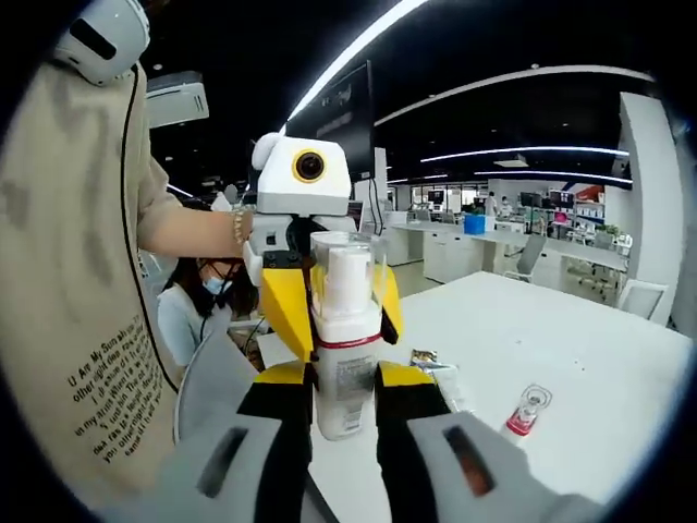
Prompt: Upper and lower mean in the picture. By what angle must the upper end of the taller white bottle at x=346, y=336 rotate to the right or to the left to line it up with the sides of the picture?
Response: turn it 2° left

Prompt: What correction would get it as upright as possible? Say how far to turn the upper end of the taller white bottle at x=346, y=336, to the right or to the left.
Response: turn it 4° left

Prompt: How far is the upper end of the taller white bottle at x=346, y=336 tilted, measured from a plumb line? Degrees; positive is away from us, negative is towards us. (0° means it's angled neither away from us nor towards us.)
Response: 4

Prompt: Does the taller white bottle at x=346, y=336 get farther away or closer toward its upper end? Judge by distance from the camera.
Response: closer

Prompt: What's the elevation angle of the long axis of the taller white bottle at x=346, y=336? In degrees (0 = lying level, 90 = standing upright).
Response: 84°

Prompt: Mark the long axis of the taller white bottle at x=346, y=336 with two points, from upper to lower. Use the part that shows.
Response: x=349, y=231 and x=343, y=440

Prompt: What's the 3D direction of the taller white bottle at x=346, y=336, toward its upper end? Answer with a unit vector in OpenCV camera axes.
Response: (0.03, -0.99, -0.16)

